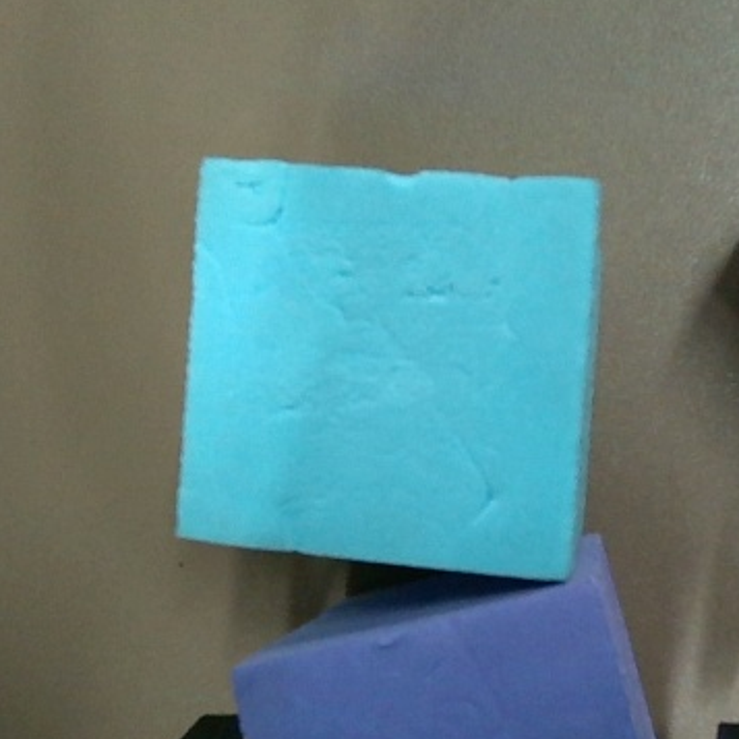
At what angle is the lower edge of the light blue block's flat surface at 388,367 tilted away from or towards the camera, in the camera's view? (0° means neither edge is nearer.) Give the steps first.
Normal (right, down, forward): [-0.29, -0.08, -0.95]
Result: towards by 5 degrees
